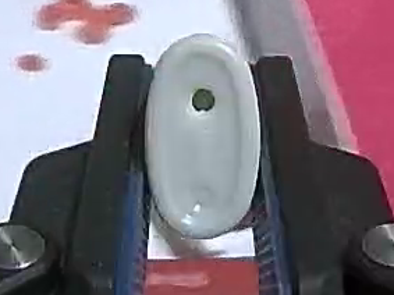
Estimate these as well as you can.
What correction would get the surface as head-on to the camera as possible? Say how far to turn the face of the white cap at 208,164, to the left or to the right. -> Turn it 1° to the left.
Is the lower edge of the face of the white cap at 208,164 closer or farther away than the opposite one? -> Closer.
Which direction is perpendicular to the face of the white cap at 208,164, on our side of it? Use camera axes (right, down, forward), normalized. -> (0.00, -0.28, -0.96)
